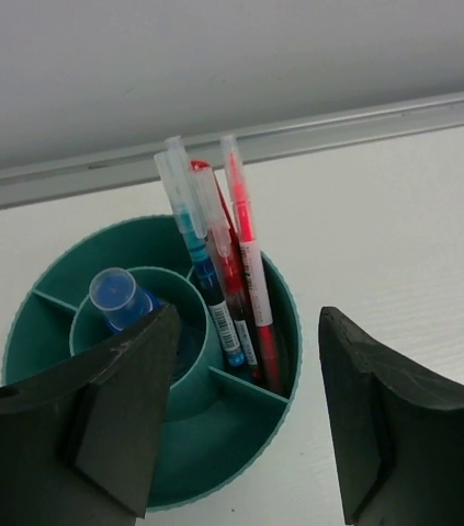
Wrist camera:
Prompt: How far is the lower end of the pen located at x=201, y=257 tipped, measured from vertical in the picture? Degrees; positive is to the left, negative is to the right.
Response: -18

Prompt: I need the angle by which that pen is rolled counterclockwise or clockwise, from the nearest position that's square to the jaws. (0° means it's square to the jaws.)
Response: 15 degrees CCW.

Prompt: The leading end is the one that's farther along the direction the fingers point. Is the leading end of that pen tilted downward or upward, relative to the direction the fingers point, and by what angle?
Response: 62 degrees up.

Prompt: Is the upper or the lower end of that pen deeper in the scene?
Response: Lower.

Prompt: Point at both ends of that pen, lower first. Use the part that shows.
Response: x=237, y=367 and x=164, y=144

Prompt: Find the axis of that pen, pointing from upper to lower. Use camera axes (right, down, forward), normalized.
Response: (0.27, 0.90, 0.34)

